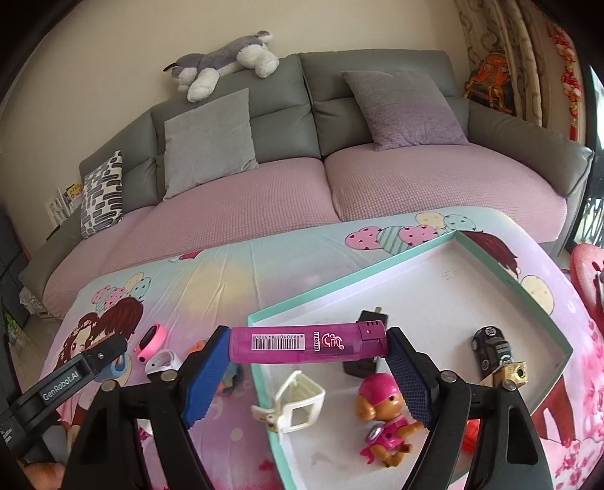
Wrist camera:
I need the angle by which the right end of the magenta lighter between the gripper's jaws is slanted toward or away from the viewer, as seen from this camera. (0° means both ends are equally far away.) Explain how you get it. Ends: right column 387, row 337; left column 227, row 347
Axis, left to right (right, down, forward): x=1.00, y=-0.06, z=0.01
Result: away by 1 degree
